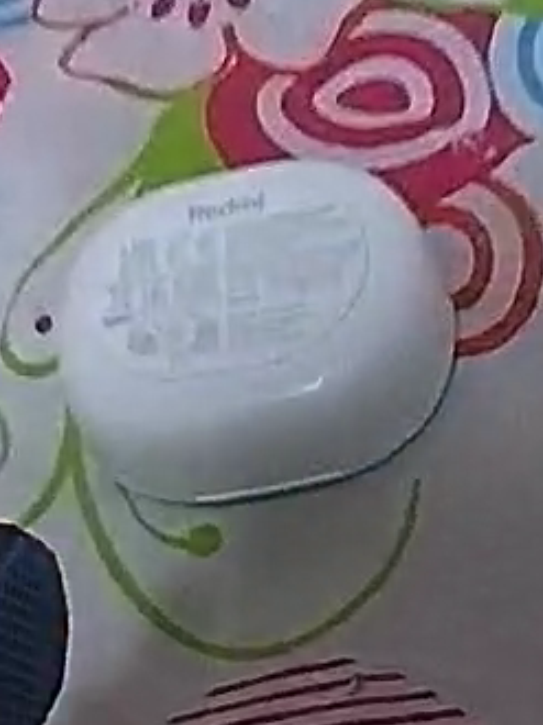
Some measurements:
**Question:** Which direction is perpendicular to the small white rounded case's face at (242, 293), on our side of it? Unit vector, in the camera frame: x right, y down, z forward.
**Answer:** x=-0.26, y=-0.55, z=-0.79

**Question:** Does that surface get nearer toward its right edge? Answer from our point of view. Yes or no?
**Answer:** yes

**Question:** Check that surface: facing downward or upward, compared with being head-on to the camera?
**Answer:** up

